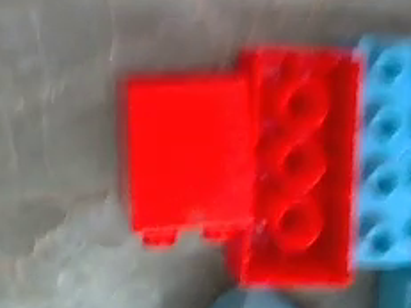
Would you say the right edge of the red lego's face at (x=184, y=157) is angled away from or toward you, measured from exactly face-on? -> away from me
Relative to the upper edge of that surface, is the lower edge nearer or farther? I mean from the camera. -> farther
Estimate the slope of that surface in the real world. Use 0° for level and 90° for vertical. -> 2°
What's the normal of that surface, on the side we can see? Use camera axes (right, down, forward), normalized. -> (0.21, 0.14, -0.97)
